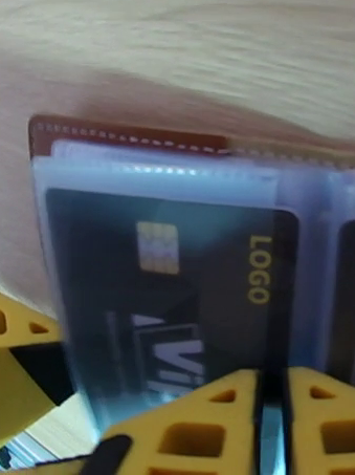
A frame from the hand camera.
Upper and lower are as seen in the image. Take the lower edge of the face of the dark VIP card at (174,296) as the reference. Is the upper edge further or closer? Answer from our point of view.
Closer.

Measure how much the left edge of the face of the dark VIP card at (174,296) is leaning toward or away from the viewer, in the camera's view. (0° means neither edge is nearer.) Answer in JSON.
{"direction": "away", "degrees": 23}

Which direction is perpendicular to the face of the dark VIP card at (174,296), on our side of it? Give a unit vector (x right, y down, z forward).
[-0.33, 0.41, -0.85]

